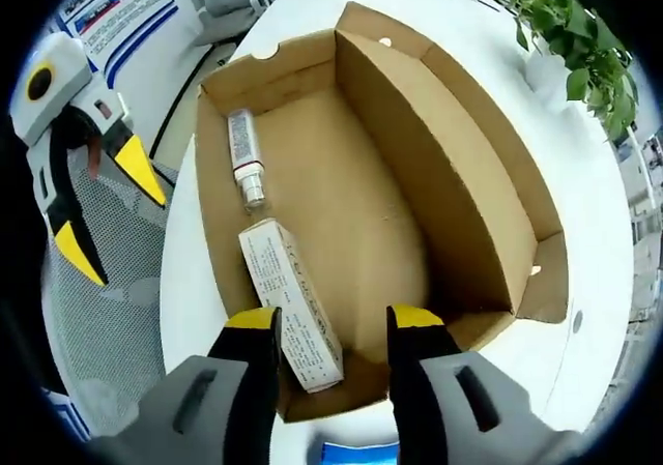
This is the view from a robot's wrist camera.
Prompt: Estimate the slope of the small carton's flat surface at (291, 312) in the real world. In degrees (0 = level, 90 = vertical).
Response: 5 deg

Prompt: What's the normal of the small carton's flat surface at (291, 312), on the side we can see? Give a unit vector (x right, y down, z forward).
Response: (0.01, -0.22, -0.97)

